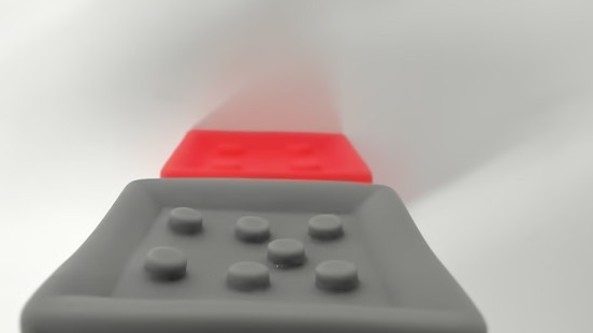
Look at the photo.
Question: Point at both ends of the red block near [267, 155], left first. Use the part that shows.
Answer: [161, 152] and [372, 157]

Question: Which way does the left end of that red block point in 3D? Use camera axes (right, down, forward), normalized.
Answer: (-1.00, -0.03, -0.07)

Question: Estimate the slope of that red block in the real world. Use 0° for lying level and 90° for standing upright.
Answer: 1°

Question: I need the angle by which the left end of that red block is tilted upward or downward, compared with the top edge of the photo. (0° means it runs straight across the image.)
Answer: 2° upward

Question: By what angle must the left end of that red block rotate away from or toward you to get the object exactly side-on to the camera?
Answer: turn it 1° away from me

